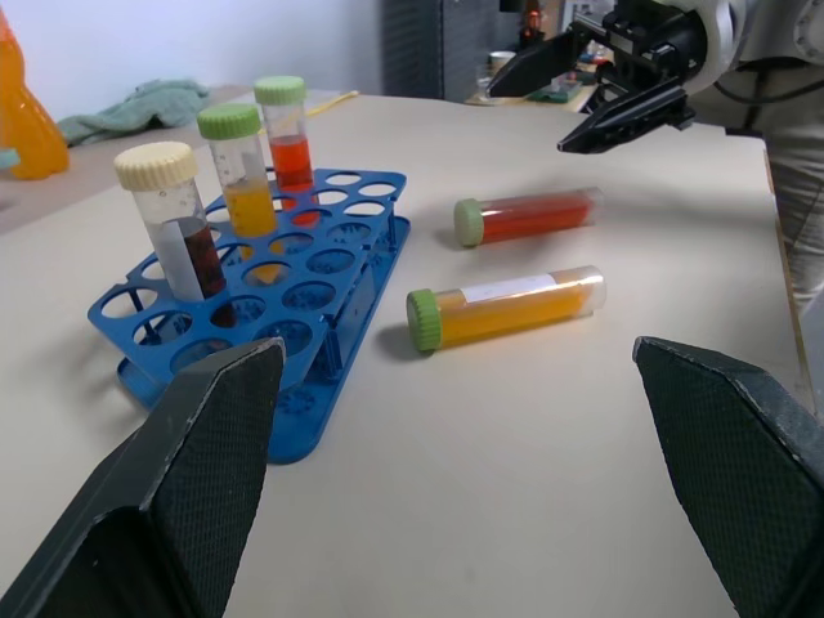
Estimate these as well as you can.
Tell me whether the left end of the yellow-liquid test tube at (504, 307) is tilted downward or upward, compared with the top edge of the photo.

Down.

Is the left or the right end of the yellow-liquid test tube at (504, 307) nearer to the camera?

Left.

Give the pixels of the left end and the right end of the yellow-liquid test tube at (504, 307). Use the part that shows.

(409, 327) and (605, 287)

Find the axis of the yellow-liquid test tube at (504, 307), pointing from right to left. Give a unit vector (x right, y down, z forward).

(-0.95, 0.18, -0.26)

